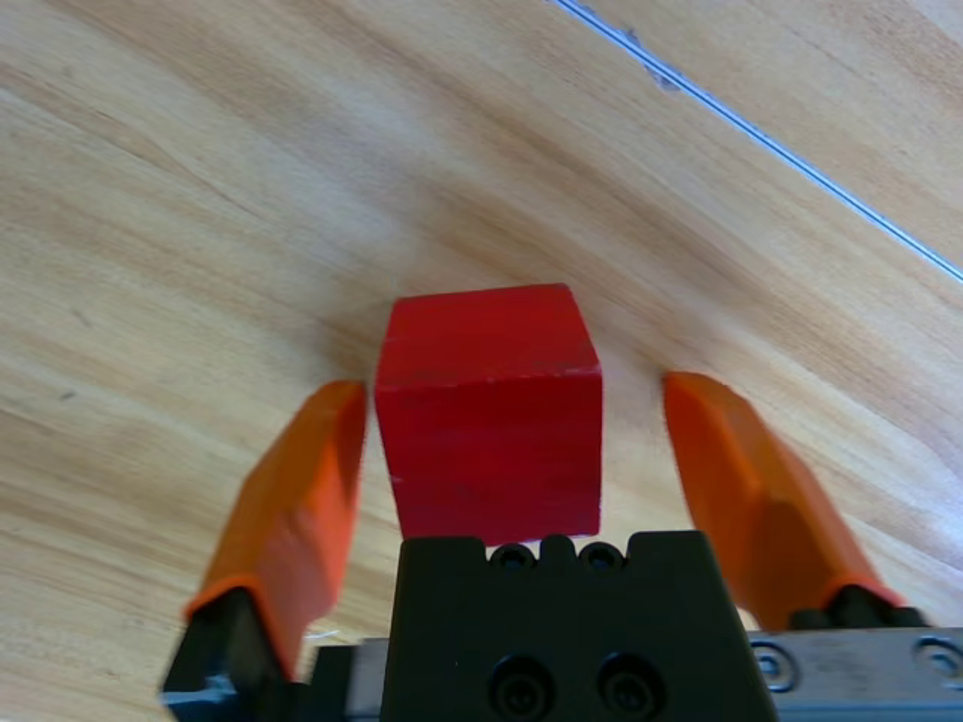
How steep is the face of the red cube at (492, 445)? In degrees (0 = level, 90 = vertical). 2°
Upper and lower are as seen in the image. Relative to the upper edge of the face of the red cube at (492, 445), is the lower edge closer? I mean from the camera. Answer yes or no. no
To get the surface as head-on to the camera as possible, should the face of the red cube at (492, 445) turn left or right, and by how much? turn it left by 5°
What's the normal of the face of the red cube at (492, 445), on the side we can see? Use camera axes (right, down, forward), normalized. (0.05, 0.45, -0.89)
